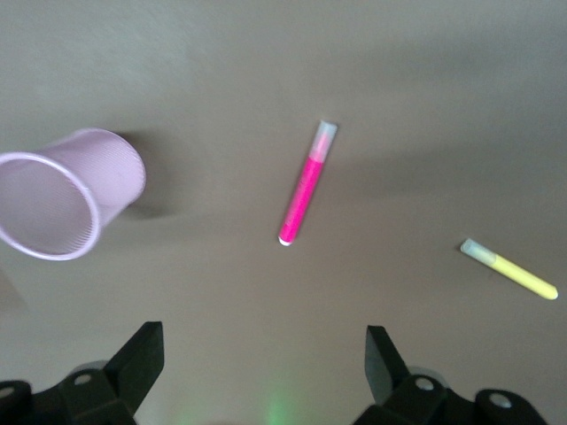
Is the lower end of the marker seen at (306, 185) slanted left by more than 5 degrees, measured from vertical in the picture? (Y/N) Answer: Y
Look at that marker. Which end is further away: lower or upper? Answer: lower
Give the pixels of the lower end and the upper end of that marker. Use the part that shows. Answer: (284, 245) and (330, 122)
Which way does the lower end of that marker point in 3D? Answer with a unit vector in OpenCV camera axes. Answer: (-0.31, 0.86, 0.41)
